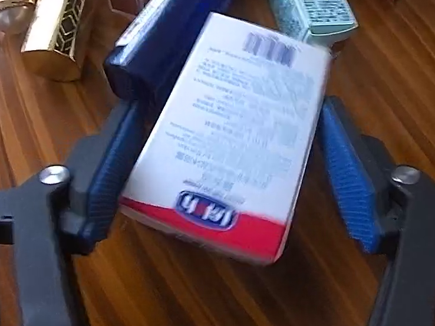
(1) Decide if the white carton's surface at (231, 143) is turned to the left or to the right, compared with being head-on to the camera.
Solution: Right
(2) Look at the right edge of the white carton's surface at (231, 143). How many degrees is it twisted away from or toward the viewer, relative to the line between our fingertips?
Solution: 7° away
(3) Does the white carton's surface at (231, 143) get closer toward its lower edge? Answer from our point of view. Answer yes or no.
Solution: Yes
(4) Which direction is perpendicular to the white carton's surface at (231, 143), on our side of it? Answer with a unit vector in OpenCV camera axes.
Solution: [0.12, -0.28, -0.95]
